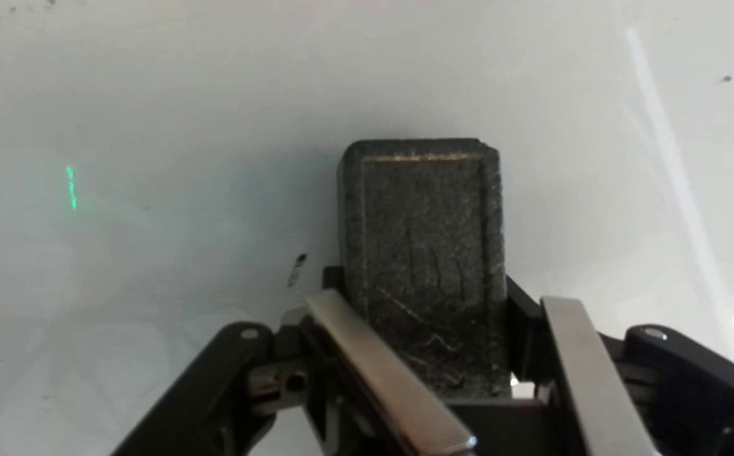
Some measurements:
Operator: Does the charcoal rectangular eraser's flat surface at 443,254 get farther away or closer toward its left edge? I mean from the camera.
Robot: Closer.
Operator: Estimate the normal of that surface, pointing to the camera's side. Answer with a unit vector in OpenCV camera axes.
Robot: [0.12, -0.08, -0.99]
